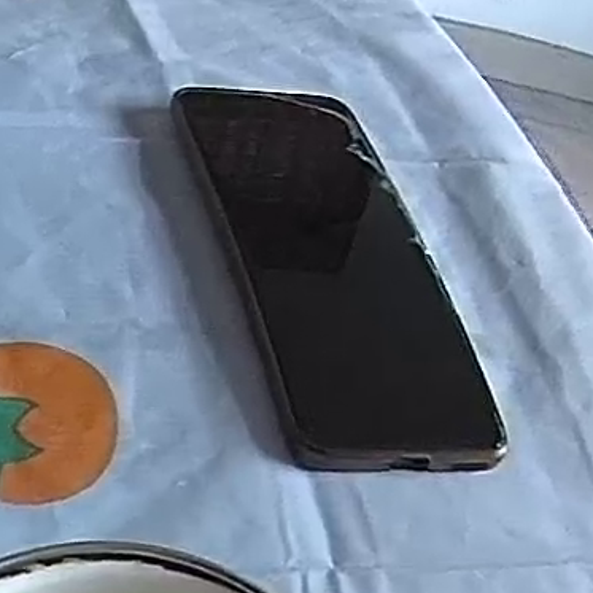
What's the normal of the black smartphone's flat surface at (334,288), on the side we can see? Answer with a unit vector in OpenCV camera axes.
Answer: (0.28, -0.69, -0.67)
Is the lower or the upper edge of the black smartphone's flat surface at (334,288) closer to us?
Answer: lower
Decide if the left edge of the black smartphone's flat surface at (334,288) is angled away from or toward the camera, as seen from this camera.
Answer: toward
